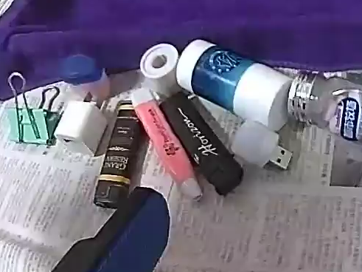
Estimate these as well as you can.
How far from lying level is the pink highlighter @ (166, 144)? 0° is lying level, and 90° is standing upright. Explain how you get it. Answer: Ends: lower (198, 198); upper (137, 89)
Axis, upper to lower (right, down, forward): (0.44, 0.74, -0.51)
Up: (-0.32, -0.51, -0.80)
Result: 6°
